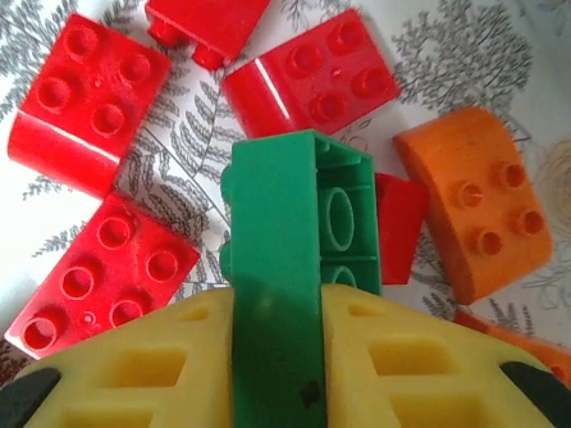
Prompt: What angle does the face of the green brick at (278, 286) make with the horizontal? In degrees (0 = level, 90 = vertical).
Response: 36°

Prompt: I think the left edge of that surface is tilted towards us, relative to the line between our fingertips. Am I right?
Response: nope

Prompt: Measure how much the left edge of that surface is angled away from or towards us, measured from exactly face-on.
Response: away from us by 22°

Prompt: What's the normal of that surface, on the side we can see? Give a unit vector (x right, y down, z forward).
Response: (-0.36, -0.15, -0.92)

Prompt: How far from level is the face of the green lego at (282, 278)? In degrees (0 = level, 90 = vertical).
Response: 36°

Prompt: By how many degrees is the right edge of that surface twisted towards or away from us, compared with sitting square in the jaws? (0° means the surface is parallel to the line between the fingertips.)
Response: towards us by 23°

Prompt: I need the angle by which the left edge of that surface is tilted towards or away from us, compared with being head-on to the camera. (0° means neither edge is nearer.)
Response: away from us by 22°

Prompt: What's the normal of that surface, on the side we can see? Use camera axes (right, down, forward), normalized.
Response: (-0.36, -0.15, -0.92)

